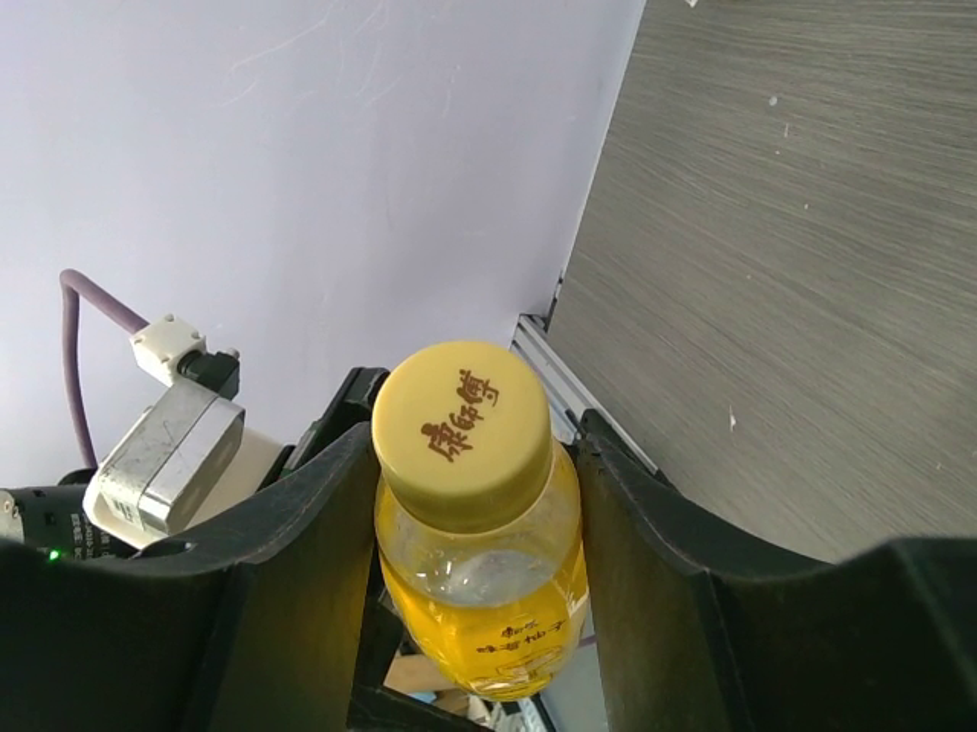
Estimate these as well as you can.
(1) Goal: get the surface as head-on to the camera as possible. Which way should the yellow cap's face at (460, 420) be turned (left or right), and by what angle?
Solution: Turn it 5° right.
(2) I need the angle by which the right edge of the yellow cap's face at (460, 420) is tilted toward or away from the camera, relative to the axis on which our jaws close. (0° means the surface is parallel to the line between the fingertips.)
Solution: 3° toward the camera.
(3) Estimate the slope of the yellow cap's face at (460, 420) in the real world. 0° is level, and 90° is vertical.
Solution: 68°.
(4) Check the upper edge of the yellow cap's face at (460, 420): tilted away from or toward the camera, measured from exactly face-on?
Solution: Away from the camera.
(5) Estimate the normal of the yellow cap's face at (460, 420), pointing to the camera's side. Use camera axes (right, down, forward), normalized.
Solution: x=-0.04, y=-0.58, z=-0.81
